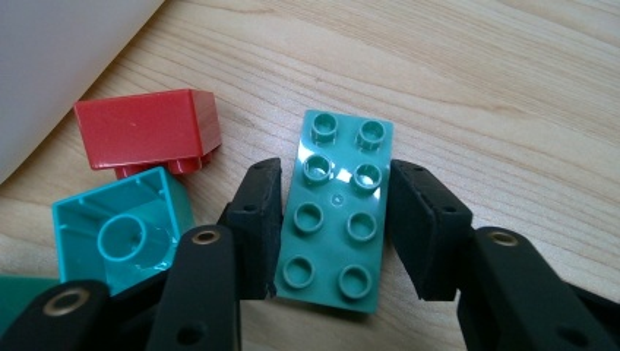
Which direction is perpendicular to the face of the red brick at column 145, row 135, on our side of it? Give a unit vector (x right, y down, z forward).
[0.09, 0.22, -0.97]
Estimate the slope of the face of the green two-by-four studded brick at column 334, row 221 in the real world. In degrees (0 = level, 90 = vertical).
0°
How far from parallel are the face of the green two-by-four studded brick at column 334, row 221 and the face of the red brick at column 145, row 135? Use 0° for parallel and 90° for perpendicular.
32°
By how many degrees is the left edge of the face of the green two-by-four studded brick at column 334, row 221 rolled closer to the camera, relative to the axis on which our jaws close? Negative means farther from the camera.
0
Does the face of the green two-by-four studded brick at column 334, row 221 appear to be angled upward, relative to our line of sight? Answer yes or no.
yes
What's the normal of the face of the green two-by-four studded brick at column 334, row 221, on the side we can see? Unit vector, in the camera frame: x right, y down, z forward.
[0.02, -0.34, -0.94]
